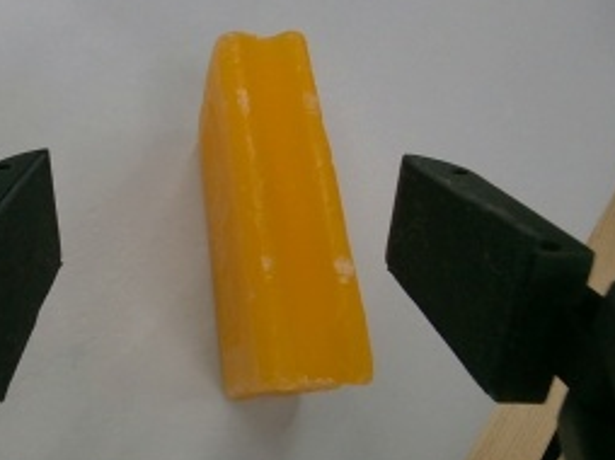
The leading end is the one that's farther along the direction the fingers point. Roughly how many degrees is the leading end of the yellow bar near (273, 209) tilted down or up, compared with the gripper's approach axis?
Up by 53 deg.
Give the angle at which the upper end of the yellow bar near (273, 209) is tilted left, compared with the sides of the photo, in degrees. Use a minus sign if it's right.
6
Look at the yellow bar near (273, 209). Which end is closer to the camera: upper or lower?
The lower end.
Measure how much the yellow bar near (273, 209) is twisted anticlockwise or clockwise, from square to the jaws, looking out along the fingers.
Anticlockwise by 4 deg.
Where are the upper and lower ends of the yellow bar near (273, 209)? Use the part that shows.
(252, 28) and (294, 394)
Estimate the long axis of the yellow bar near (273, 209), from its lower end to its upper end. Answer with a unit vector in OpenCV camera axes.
(-0.12, -0.96, 0.26)
